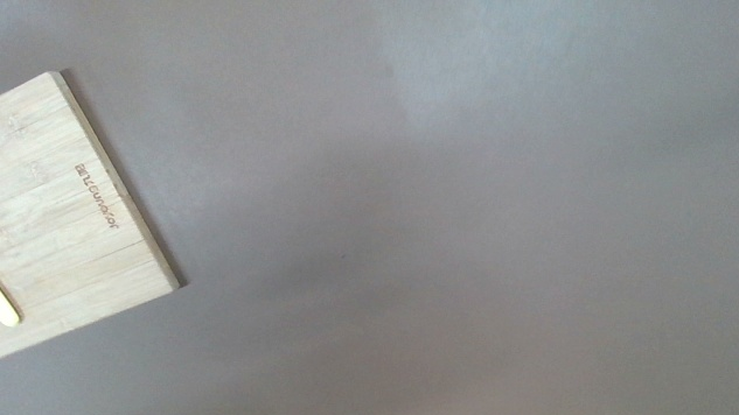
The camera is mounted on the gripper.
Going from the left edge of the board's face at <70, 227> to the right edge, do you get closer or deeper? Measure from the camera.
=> closer
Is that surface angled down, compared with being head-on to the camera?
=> yep
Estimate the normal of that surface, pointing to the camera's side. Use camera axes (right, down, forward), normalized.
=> x=-0.07, y=0.19, z=-0.98
